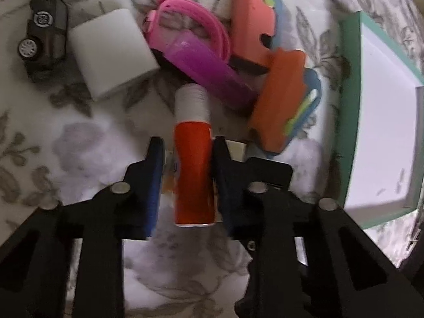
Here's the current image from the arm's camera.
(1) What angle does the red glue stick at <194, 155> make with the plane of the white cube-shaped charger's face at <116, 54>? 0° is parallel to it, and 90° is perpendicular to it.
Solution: 18 degrees.
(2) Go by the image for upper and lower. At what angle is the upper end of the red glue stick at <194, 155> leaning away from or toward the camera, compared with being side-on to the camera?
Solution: 12 degrees away.
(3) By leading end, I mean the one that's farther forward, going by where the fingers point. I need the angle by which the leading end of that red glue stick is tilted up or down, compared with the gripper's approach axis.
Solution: 46 degrees up.
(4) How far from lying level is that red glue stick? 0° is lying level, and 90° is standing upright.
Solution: 19 degrees.
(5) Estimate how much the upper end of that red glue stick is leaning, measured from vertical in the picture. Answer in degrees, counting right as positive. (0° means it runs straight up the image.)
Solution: -3
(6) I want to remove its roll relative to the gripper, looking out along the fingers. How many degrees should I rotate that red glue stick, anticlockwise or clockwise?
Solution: Turn it 3 degrees clockwise.
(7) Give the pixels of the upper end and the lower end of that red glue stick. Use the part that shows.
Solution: <190, 84> and <197, 226>
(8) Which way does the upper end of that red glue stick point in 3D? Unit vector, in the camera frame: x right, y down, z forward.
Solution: x=-0.07, y=-0.98, z=0.17
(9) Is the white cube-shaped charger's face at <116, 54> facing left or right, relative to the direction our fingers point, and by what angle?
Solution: 16 degrees right.
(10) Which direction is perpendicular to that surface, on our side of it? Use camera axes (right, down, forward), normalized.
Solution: x=0.37, y=0.14, z=-0.92
